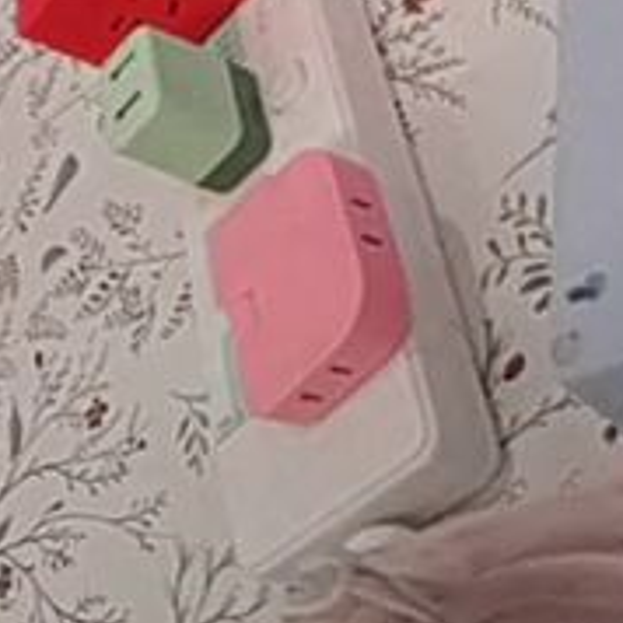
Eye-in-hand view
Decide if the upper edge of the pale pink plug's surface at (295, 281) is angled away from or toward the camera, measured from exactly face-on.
away
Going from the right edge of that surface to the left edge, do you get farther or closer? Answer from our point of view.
farther
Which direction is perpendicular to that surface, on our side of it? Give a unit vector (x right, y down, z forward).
(-0.80, -0.19, -0.57)
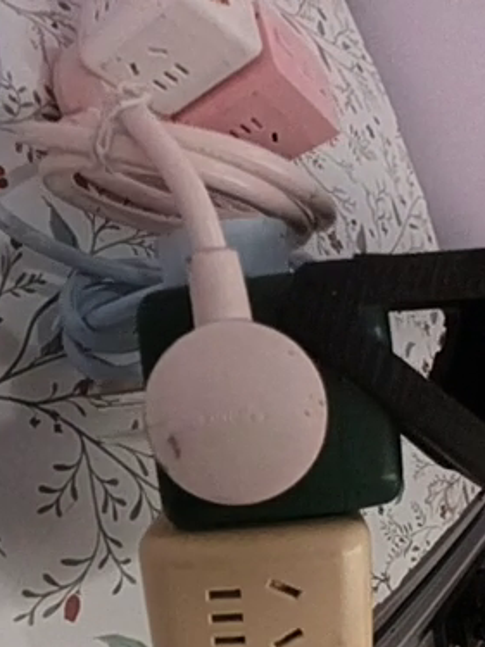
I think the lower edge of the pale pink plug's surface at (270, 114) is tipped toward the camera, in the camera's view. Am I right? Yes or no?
no
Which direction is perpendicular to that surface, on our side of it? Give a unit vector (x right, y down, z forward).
(0.08, 0.81, -0.58)
